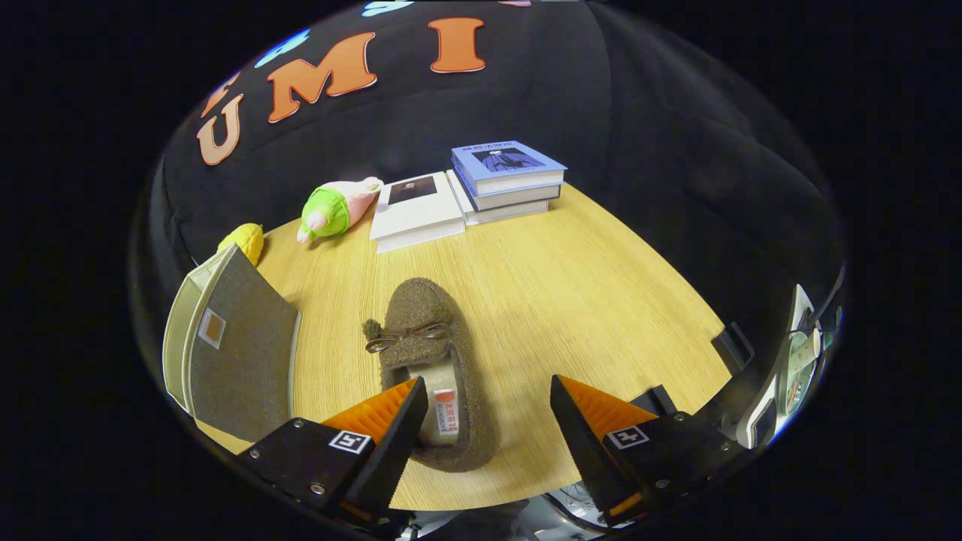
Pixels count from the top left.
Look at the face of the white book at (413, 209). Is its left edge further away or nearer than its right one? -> Further away.
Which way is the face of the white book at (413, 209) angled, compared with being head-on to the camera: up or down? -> Up.
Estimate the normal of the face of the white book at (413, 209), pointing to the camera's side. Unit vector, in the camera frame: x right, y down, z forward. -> x=-0.09, y=-0.68, z=-0.73
